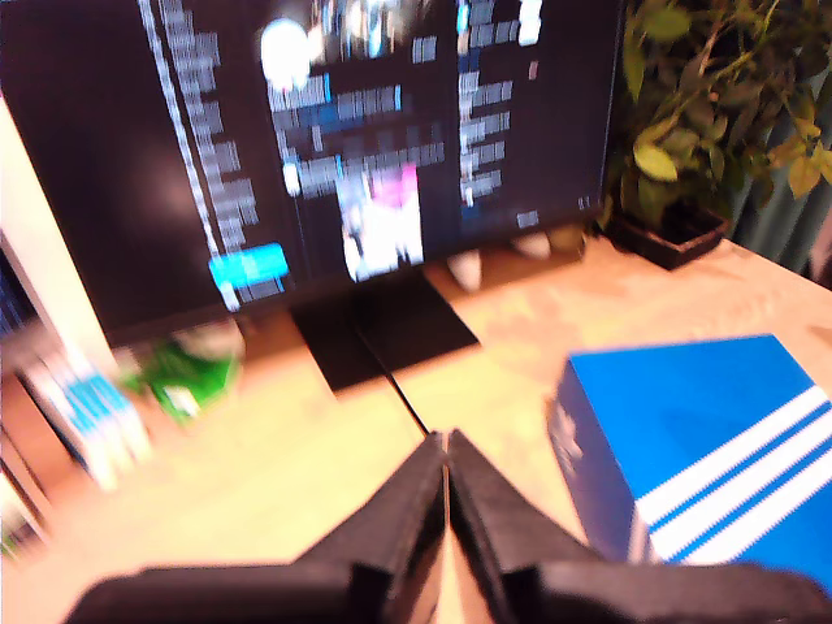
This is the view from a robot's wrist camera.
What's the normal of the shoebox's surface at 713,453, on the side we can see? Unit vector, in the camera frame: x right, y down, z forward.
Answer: (-0.01, -0.77, -0.63)
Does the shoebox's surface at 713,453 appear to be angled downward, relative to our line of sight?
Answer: no
